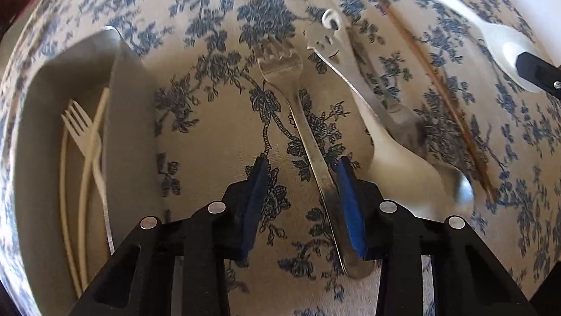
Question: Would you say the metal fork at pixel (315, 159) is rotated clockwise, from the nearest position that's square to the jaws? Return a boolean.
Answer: False

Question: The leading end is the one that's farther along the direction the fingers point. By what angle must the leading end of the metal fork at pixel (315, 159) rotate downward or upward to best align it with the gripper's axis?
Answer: Turn it 48° downward.

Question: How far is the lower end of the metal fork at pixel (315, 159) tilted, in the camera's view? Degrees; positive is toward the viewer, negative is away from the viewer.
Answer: 15

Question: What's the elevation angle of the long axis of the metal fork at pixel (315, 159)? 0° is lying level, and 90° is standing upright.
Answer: 0°.

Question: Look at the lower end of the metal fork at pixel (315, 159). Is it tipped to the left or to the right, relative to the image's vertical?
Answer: To the right.

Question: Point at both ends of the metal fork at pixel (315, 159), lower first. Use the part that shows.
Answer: (358, 279) and (273, 37)

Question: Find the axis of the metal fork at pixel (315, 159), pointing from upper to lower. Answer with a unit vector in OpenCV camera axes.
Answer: x=0.28, y=0.93, z=-0.24

